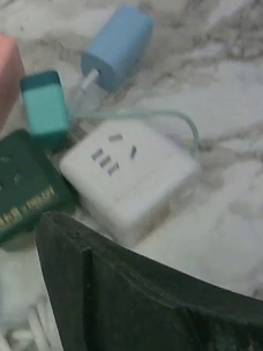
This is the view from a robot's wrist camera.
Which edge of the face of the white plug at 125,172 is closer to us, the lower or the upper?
lower

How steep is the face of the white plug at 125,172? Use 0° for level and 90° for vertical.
7 degrees

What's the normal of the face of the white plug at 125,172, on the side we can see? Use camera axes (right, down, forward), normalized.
(0.00, -0.33, -0.94)

